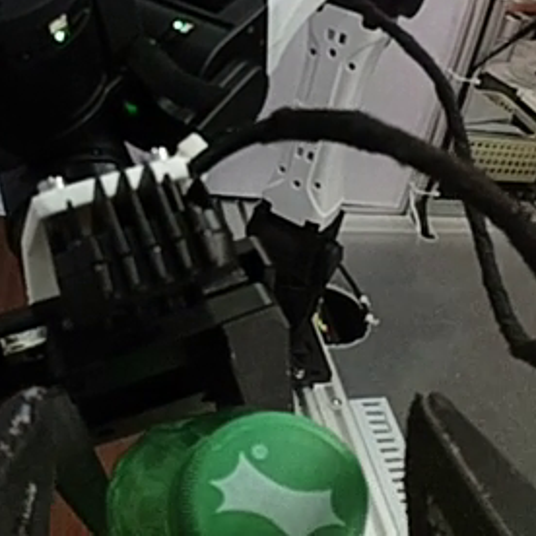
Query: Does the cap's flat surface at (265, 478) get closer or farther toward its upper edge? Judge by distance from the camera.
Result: farther
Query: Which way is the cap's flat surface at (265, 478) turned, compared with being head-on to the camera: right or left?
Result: right
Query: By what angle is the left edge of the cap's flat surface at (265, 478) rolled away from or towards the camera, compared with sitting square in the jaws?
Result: 12 degrees towards the camera
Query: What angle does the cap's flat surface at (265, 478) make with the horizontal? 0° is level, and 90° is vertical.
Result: 17 degrees
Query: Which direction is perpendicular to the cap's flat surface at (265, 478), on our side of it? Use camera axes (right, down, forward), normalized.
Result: x=0.26, y=-0.54, z=-0.80
